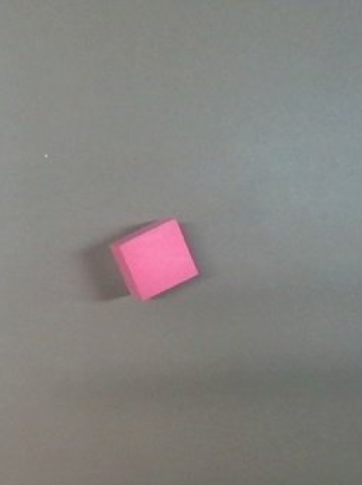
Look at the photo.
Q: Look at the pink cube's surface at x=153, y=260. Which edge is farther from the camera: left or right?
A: Right
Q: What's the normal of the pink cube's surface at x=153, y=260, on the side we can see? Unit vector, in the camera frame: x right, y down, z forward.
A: [0.24, 0.02, -0.97]
